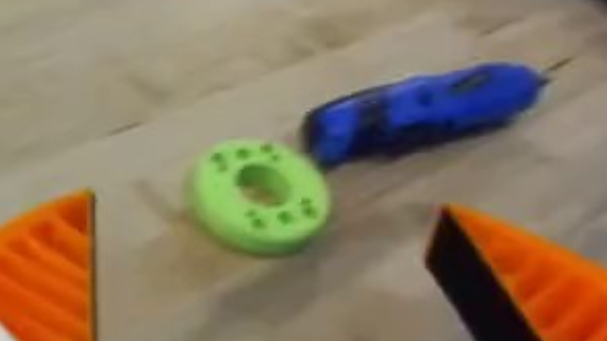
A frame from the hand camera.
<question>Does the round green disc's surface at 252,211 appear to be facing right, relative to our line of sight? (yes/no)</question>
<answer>Yes</answer>
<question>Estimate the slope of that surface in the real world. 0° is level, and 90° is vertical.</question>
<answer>1 degree</answer>
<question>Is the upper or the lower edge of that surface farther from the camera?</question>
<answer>Upper</answer>
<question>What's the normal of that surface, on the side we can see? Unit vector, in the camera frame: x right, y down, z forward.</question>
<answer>(0.32, -0.66, -0.69)</answer>
